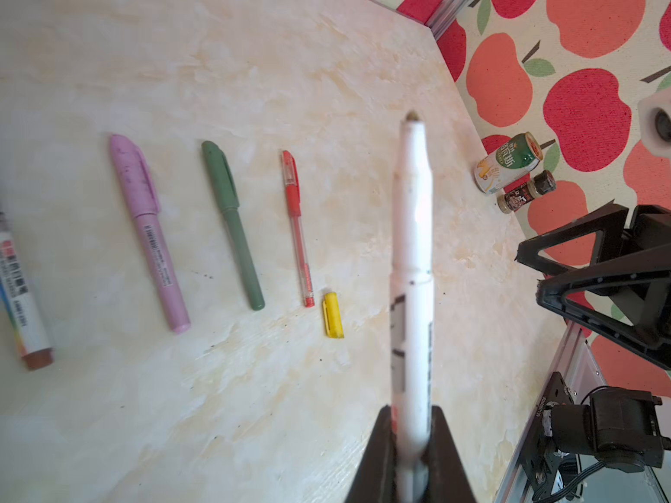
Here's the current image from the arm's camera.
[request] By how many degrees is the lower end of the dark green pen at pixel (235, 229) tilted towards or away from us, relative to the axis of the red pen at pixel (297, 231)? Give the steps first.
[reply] Ends: lower (259, 309); upper (210, 140)
Axis, upper to lower (right, down, forward): [0.31, 0.94, -0.17]
Other ends: lower (309, 307); upper (285, 150)
Other axis, upper to lower: [0.17, 0.95, -0.25]
Result: Away from us by 2 deg
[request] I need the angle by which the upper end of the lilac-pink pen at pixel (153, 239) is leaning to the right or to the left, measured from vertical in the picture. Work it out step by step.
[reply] Ends: upper (122, 134); lower (180, 333)
Result: To the left by 16 deg
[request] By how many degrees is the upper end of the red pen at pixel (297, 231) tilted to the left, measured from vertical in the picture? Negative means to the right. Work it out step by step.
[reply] Ends: upper (285, 150); lower (309, 307)
Result: 8
